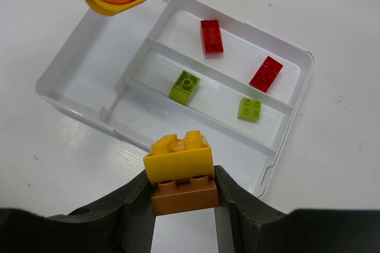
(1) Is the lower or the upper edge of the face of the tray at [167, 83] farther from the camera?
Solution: upper
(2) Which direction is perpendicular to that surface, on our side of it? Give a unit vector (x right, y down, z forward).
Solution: x=0.07, y=-0.28, z=-0.96
